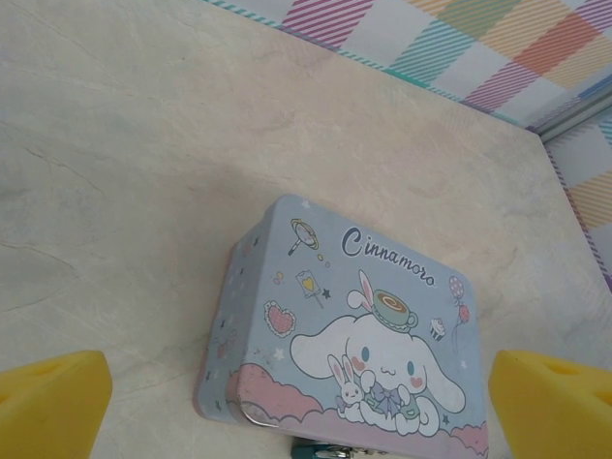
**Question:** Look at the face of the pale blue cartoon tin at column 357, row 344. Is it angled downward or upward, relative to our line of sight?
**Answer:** upward

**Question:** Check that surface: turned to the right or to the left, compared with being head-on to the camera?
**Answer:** to the right

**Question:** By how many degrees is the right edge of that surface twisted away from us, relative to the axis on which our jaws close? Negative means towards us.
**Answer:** 31

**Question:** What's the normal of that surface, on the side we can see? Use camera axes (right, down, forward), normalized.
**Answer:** [0.53, -0.38, -0.76]

